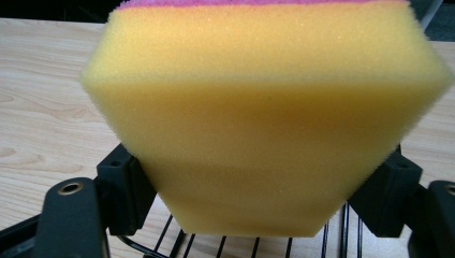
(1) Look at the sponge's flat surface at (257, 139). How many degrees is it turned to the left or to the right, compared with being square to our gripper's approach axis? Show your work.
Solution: Normal (right, down, forward): (-0.07, 0.78, -0.62)
Fingers: (-0.01, -0.31, 0.95)
Result: To the left by 5 degrees
